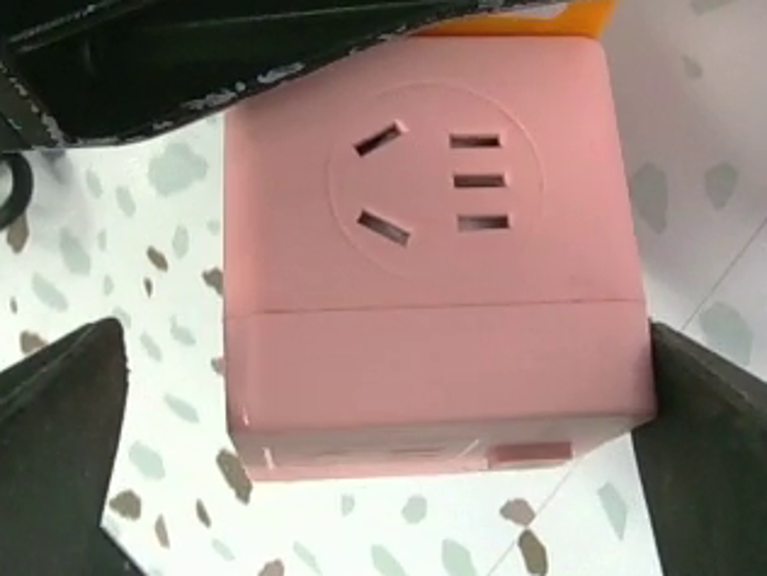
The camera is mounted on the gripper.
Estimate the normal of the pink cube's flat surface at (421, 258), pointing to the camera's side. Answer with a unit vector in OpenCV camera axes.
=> (0.13, -0.27, -0.95)
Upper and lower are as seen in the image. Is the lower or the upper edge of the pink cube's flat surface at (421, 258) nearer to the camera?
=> The lower edge
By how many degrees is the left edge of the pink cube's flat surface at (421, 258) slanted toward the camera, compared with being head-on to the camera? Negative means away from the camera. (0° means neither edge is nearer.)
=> 10
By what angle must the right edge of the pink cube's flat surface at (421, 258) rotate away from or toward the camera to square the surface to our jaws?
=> Turn it toward the camera by 7 degrees
